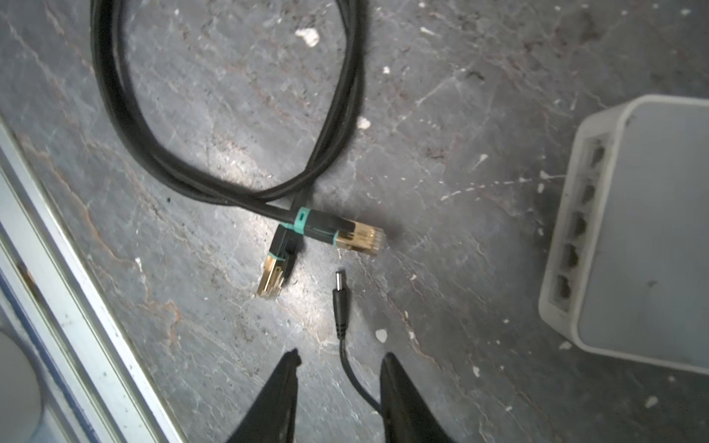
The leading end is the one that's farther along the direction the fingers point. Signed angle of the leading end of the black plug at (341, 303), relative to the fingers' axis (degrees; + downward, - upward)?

-63

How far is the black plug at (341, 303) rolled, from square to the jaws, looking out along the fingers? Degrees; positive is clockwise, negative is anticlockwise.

-1

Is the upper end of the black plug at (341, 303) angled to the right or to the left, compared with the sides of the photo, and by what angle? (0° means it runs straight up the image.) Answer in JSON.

{"direction": "left", "degrees": 1}

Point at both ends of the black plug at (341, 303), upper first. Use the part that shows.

(340, 269) and (341, 340)

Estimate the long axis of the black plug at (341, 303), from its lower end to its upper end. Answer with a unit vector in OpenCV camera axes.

x=-0.02, y=-1.00, z=0.01

